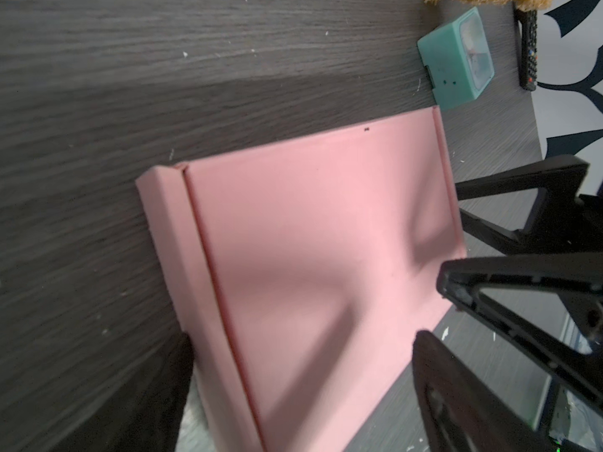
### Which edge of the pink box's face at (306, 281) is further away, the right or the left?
The right edge

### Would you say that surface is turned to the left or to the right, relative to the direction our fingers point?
To the right

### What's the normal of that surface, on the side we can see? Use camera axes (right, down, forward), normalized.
(0.58, 0.03, -0.81)

